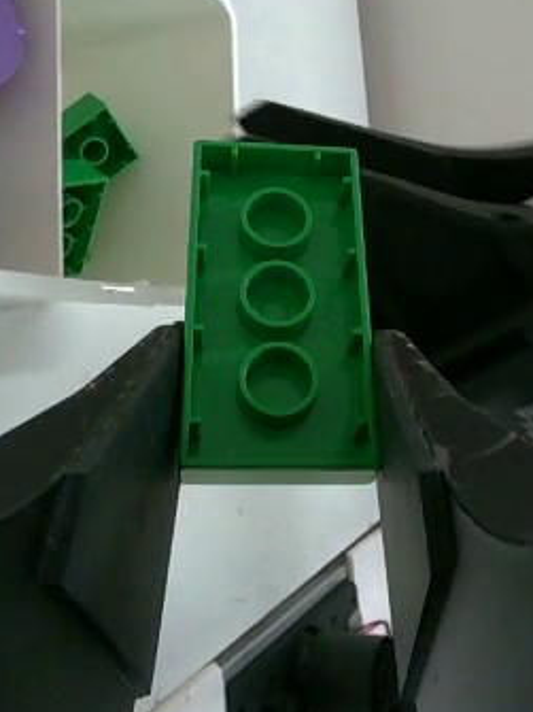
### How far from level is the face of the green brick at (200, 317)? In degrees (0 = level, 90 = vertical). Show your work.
Normal (right, down, forward): x=0.05, y=-0.43, z=-0.90
Up: x=0.88, y=-0.04, z=-0.47
Result: 61°

